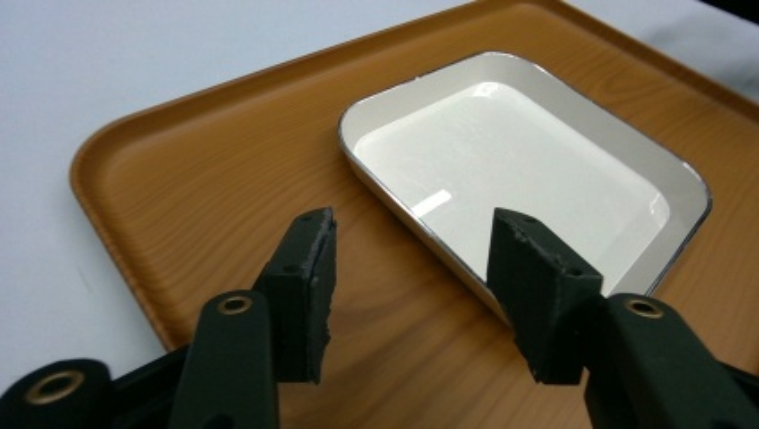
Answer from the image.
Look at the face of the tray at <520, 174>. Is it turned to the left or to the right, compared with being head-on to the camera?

To the right.

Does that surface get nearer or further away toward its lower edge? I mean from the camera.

Nearer.

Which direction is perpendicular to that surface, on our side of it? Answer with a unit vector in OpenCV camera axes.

[0.13, -0.59, -0.80]

